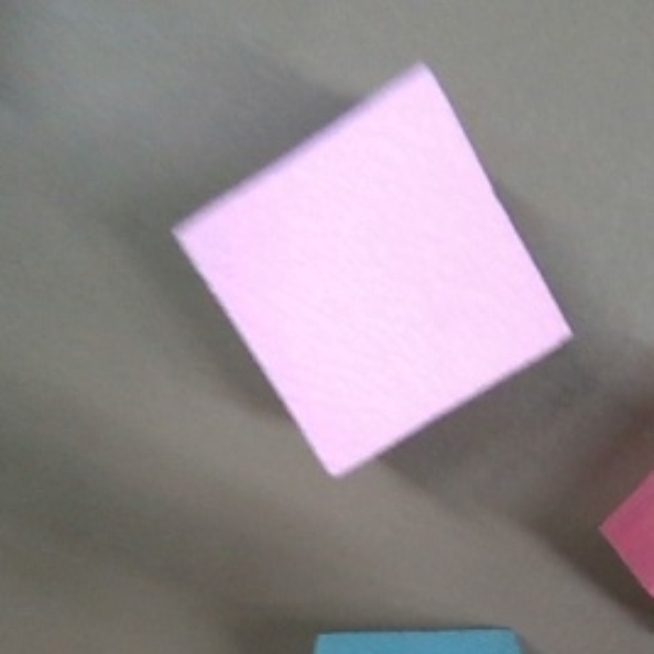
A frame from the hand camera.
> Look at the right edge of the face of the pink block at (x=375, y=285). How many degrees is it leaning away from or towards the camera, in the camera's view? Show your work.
Normal (right, down, forward): (-0.06, 0.06, -1.00)
Result: 1° towards.
